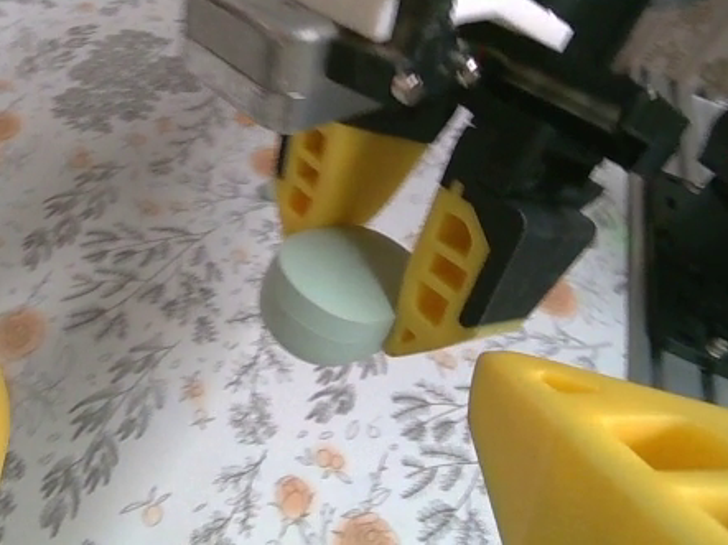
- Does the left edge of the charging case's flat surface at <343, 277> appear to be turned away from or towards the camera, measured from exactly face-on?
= towards the camera
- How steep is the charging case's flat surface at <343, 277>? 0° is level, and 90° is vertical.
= 7°
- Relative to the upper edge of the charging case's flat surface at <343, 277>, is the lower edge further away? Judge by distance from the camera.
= no
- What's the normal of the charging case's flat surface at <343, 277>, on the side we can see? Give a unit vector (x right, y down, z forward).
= [0.38, -0.68, -0.63]
